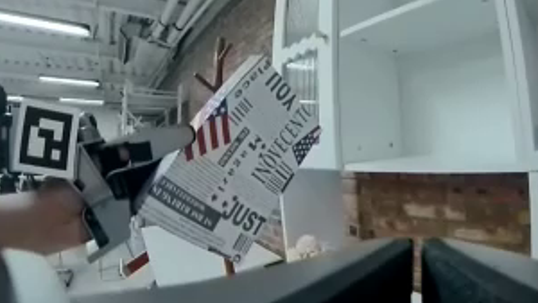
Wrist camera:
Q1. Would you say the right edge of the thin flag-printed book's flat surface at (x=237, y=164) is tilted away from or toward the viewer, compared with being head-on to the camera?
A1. Away

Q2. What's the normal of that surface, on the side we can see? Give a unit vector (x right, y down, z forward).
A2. [0.48, 0.14, -0.87]

